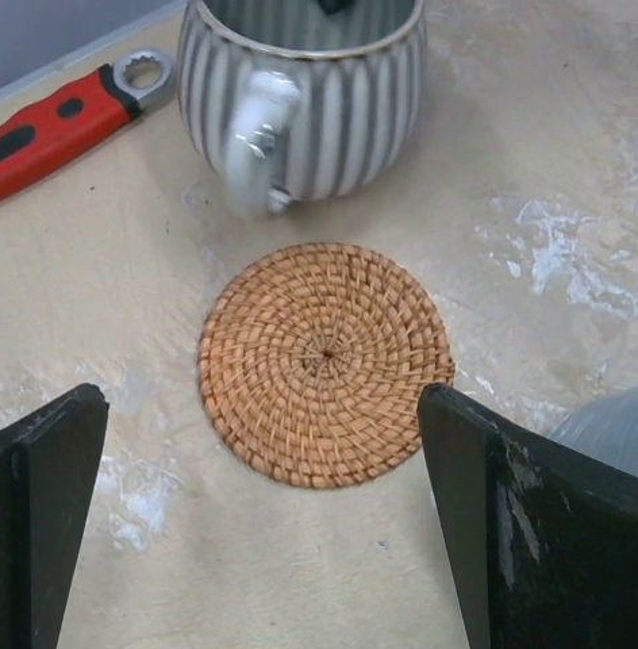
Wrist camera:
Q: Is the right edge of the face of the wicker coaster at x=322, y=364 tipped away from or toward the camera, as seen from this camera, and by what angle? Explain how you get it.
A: Normal (right, down, forward): (-0.02, -0.33, -0.95)
Result: toward by 1 degree
